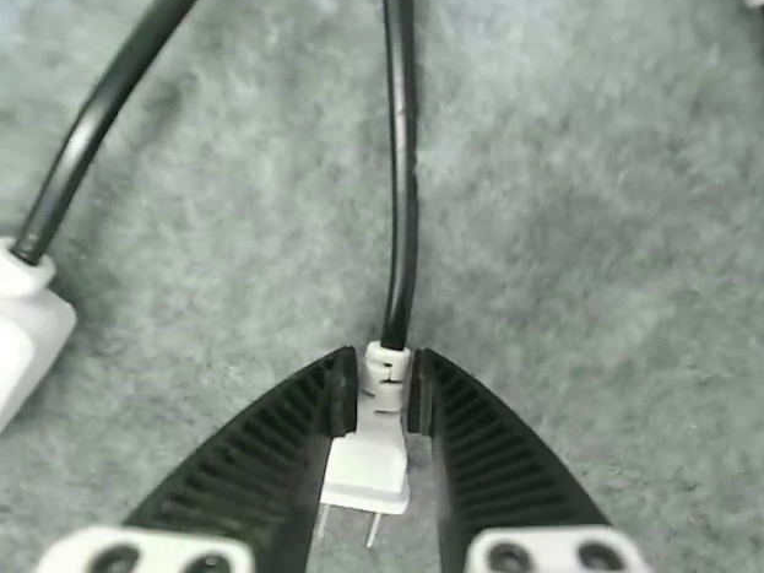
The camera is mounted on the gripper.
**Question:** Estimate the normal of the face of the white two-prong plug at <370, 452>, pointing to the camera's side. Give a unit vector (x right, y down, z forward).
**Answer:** [0.02, 0.19, -0.98]

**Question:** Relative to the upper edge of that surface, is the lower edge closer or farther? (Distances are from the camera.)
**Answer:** farther

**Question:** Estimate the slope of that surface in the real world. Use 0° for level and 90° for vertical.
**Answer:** 6°

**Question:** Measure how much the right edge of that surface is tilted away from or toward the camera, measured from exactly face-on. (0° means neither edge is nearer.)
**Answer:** 0°

